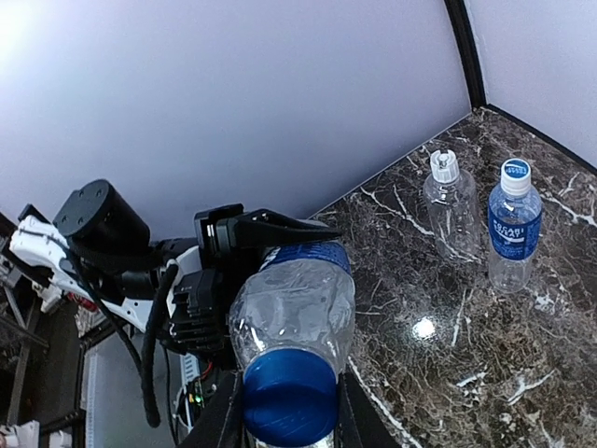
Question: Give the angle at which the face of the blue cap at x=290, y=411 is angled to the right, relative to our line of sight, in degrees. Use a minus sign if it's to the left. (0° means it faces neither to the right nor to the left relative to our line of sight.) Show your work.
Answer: Normal (right, down, forward): [-0.02, -0.08, -1.00]
Result: -3

